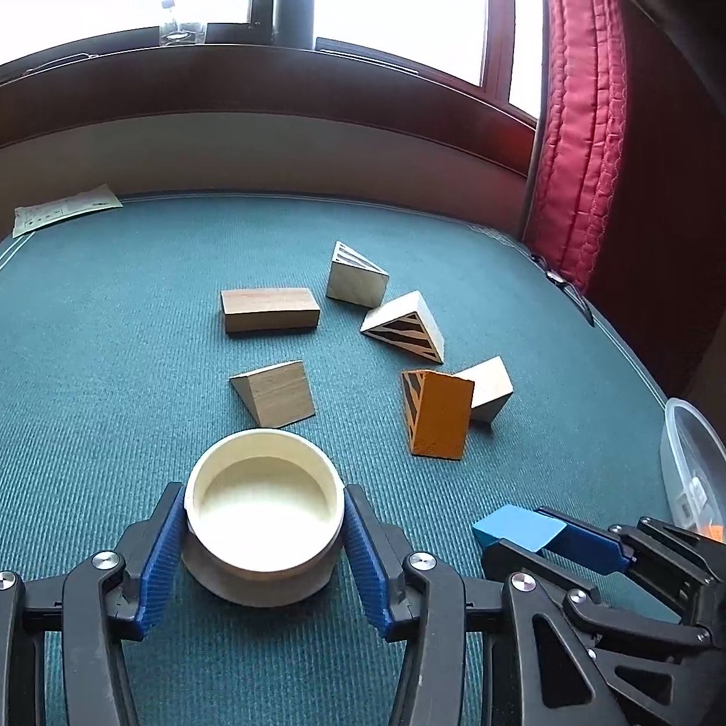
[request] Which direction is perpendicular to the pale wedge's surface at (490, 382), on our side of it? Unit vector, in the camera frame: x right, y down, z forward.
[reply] (-0.46, -0.63, -0.62)
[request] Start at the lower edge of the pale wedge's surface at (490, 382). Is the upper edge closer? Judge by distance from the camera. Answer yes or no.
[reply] No.
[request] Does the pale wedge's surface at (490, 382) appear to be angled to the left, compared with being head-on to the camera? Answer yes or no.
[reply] Yes.
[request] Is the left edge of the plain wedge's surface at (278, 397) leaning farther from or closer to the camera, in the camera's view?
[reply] Closer.
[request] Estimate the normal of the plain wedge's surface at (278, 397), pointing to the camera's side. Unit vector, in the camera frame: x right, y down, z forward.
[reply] (0.61, -0.10, -0.79)
